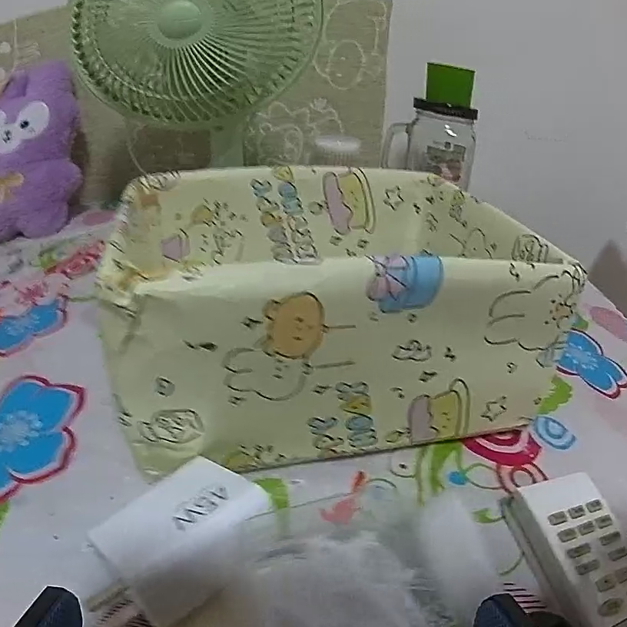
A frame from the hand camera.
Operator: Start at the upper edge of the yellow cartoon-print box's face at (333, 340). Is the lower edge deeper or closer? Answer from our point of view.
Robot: Deeper
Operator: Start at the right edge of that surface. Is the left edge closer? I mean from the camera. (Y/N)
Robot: Y
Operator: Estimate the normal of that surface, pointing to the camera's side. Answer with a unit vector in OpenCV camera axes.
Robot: (0.26, 0.52, -0.81)
